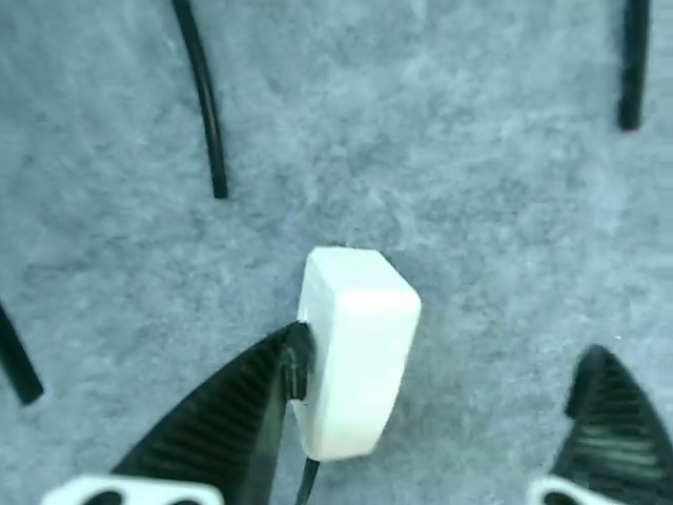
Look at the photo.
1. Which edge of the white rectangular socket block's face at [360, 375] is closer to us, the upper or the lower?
upper
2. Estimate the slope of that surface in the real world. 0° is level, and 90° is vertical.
6 degrees
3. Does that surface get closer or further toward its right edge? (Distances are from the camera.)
further
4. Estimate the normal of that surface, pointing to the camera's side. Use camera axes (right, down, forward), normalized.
[0.15, 0.42, -0.89]
